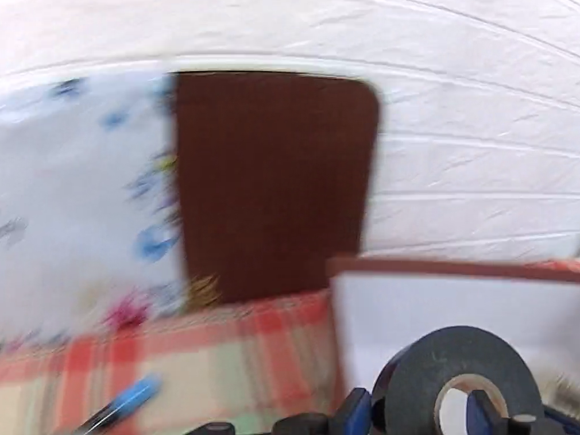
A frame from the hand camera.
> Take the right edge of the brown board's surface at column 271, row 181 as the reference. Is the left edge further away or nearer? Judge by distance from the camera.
nearer
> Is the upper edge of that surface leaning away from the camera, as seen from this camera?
no
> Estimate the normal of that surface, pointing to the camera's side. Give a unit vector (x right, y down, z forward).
(0.30, 0.38, -0.88)
